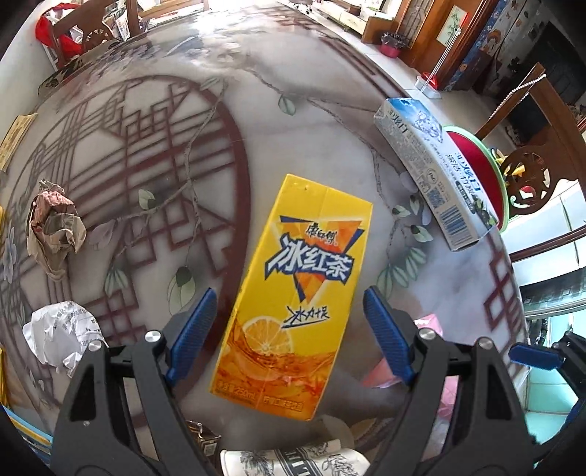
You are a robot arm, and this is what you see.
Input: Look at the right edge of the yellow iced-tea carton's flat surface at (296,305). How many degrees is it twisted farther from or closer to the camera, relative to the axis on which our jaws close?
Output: Farther by 5 degrees.
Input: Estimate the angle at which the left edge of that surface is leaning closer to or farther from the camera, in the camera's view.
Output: Closer by 7 degrees.
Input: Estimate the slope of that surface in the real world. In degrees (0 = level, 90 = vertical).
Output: 1 degree.
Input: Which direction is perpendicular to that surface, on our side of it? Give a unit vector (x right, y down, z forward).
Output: [0.10, -0.30, -0.95]
